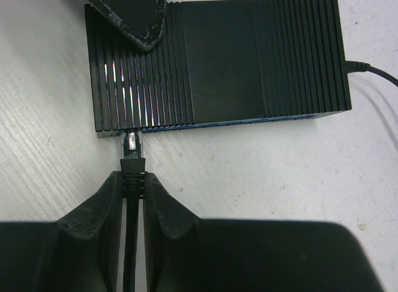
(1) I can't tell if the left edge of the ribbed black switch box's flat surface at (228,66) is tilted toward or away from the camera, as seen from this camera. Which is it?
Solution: toward
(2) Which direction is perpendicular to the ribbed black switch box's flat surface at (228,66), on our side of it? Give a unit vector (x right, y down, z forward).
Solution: (0.28, 0.02, -0.96)
